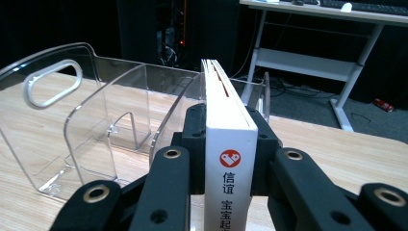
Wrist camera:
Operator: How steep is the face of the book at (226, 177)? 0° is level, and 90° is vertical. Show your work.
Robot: Normal (right, down, forward): [0.03, 0.34, -0.94]
Up: [0.06, -0.82, -0.57]
Result: 75 deg.
